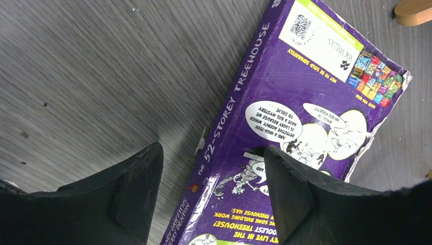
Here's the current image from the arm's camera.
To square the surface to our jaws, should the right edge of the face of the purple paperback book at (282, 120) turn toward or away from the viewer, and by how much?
turn it 20° toward the viewer
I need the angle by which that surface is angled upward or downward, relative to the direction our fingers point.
33° up
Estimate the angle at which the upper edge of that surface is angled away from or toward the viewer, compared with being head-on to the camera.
19° toward
